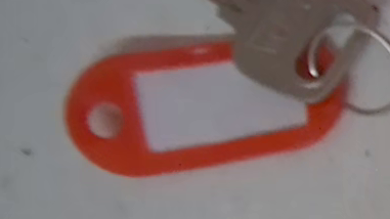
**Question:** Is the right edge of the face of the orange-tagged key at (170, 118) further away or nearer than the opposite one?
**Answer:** Nearer.

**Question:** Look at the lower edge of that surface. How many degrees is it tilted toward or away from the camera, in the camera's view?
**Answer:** Toward the camera by 3 degrees.

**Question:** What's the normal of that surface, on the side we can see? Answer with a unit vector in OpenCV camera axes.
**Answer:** x=-0.48, y=-0.06, z=-0.87

